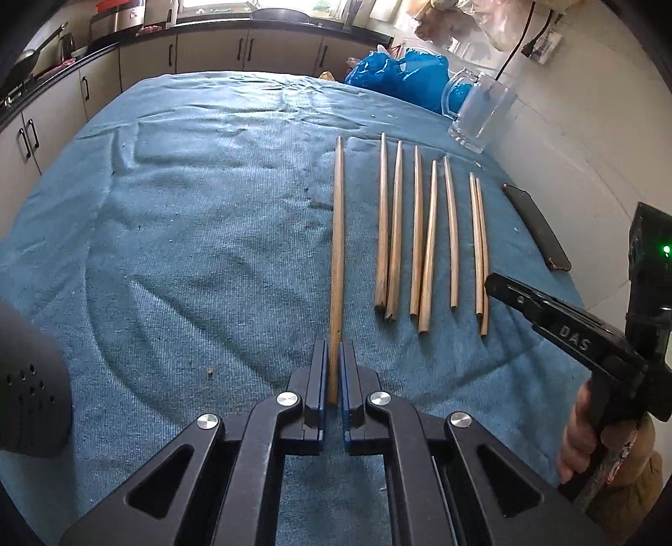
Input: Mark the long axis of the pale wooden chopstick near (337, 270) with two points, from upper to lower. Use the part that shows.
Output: (340, 136) and (333, 404)
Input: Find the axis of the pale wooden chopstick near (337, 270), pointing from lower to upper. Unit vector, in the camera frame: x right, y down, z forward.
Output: x=0.02, y=-0.83, z=0.56
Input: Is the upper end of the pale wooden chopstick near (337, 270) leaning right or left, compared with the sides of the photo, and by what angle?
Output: right by 1°
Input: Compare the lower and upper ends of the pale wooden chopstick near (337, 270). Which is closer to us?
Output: the lower end
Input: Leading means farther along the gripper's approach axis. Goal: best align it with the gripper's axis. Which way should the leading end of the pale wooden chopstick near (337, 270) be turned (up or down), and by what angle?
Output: turn it down by 42°
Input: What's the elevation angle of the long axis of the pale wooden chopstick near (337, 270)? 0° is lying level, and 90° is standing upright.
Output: 0°
